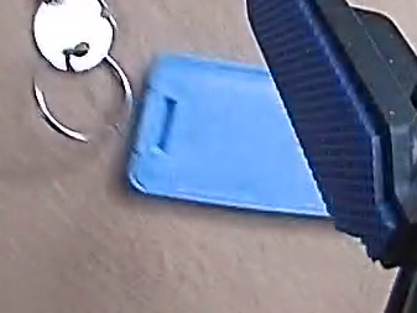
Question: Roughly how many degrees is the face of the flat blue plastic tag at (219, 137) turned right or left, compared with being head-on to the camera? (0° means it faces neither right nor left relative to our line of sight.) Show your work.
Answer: Normal (right, down, forward): [0.11, 0.13, -0.99]
Result: 7 degrees right

